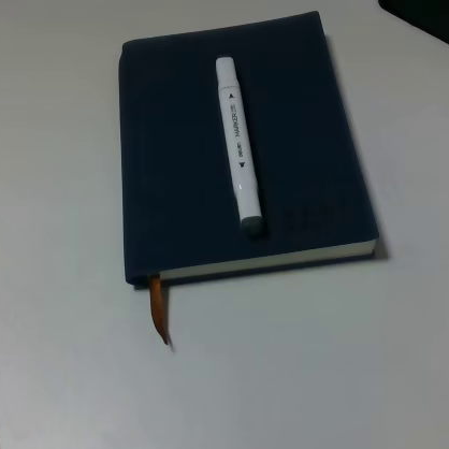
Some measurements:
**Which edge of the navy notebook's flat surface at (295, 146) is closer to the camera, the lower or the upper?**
The lower edge.

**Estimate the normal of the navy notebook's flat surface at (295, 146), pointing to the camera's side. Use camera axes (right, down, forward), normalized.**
(-0.08, -0.58, -0.81)

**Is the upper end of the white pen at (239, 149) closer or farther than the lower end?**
Farther.

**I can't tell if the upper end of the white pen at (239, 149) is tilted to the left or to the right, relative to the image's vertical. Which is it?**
To the left.

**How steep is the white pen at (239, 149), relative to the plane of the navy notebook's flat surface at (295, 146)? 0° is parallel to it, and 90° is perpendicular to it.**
1°.

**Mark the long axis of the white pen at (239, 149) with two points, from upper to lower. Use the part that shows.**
(222, 57) and (254, 237)

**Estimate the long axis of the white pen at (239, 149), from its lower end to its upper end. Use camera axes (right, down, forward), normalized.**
(-0.12, -0.79, 0.60)

